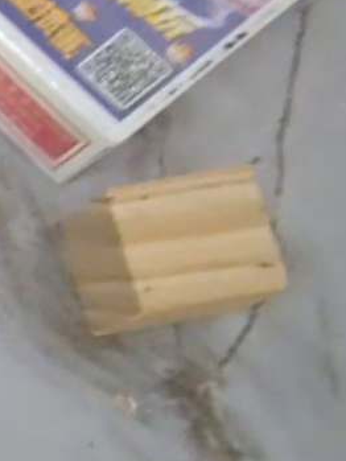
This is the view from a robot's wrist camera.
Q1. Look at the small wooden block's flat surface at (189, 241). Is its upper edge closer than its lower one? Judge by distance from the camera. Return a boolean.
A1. False

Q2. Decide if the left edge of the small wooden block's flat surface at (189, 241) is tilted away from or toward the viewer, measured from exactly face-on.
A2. Toward.

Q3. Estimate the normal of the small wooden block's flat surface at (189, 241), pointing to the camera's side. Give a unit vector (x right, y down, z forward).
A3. (0.56, -0.39, -0.73)

